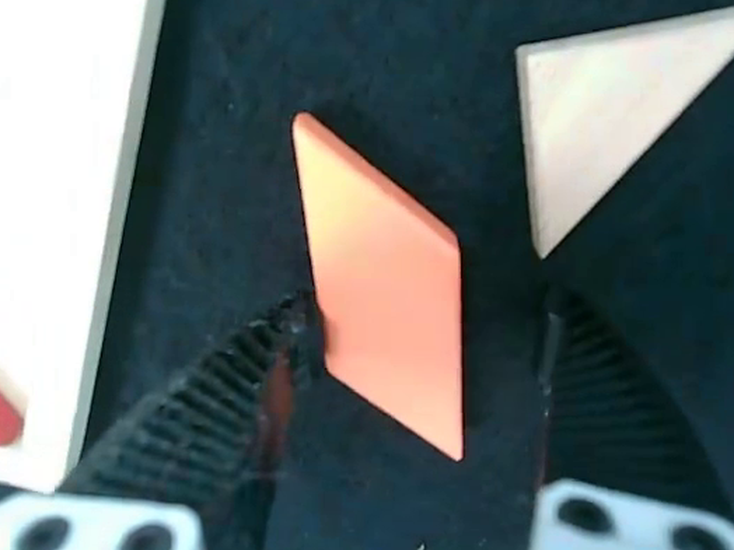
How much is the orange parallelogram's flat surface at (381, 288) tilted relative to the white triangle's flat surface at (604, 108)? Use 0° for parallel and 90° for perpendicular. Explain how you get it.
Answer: Normal (right, down, forward): [-0.29, 0.54, -0.79]
Other normal: [-0.02, 0.46, -0.89]
Result: 17 degrees
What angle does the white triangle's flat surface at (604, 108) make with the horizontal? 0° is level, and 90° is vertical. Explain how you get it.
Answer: Normal (right, down, forward): [-0.02, 0.46, -0.89]
Up: [0.01, 0.48, -0.88]
Result: 2 degrees
